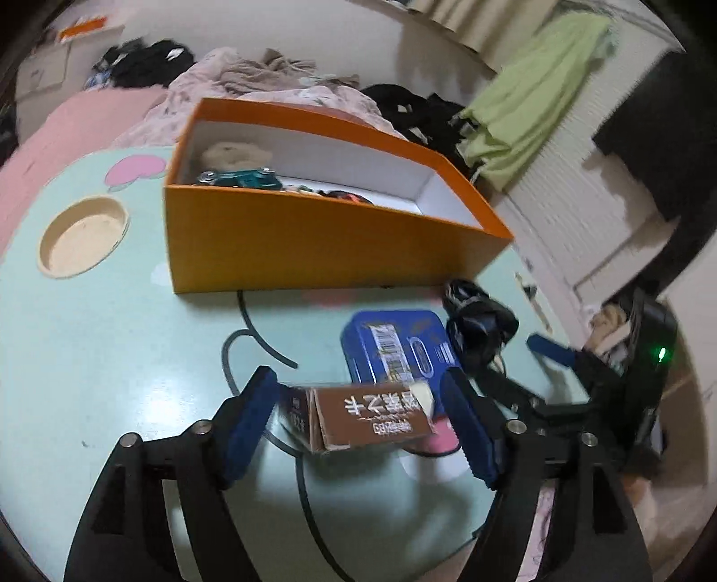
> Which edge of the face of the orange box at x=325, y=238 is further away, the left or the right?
right
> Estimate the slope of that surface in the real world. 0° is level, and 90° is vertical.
87°
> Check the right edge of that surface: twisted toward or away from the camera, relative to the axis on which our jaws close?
away
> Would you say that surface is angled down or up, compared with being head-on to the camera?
down
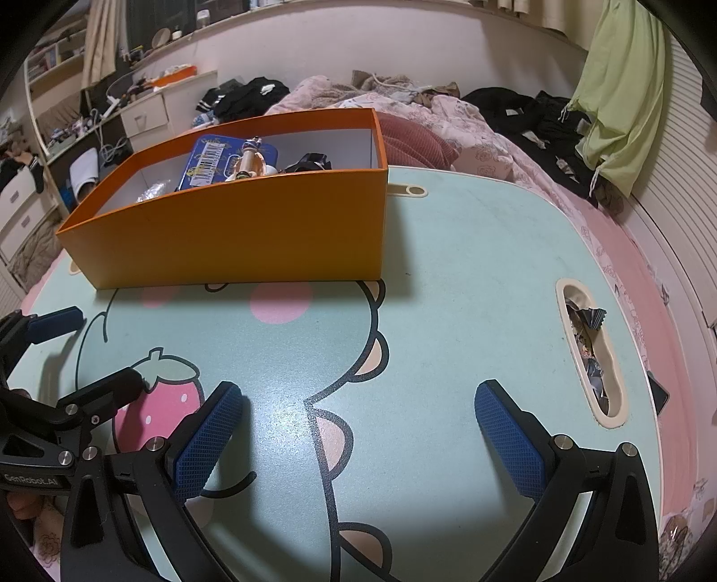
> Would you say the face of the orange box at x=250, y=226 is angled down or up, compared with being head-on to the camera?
down
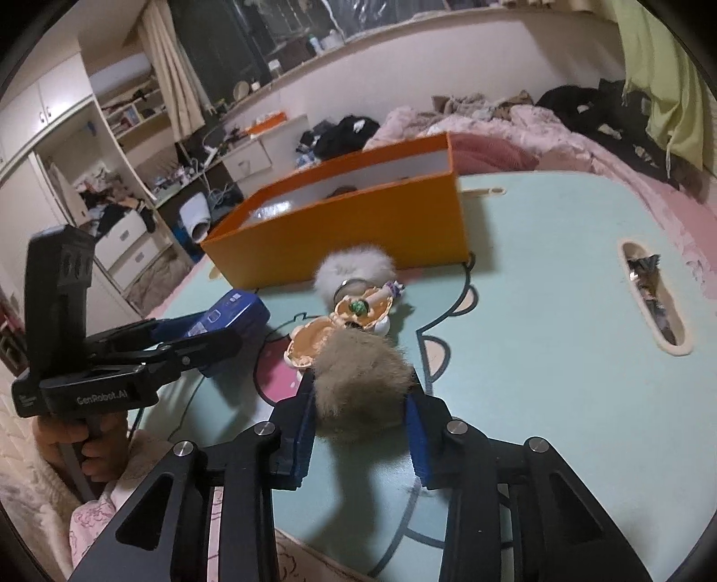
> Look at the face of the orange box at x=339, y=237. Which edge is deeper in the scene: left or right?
left
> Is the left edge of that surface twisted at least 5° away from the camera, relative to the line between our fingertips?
yes
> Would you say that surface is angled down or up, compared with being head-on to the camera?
down
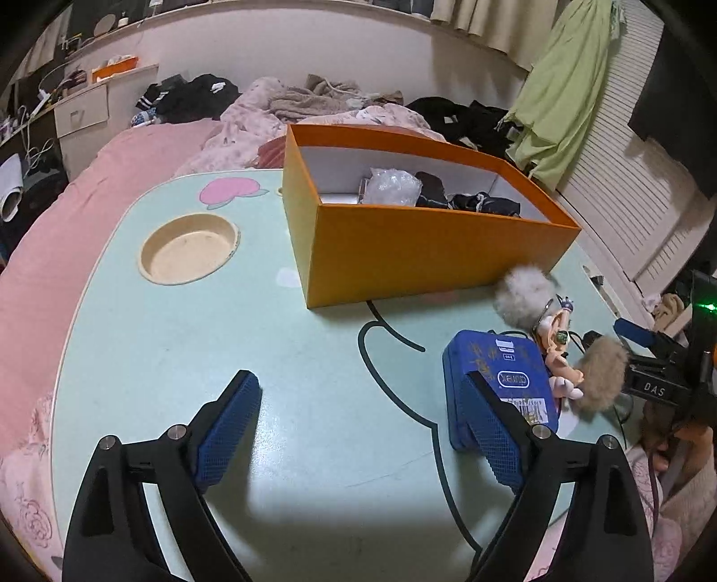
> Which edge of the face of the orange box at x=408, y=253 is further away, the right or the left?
right
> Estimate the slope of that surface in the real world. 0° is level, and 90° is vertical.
88°
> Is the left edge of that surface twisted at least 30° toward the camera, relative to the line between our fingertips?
no
